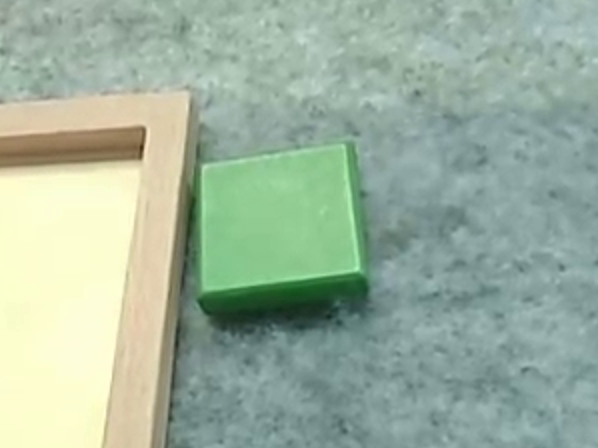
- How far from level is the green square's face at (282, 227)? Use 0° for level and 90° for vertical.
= 1 degree.
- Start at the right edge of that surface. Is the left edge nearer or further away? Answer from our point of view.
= Further away.
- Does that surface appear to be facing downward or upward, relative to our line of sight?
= Up.
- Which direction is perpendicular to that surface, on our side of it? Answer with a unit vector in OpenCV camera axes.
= (-0.16, -0.54, -0.82)
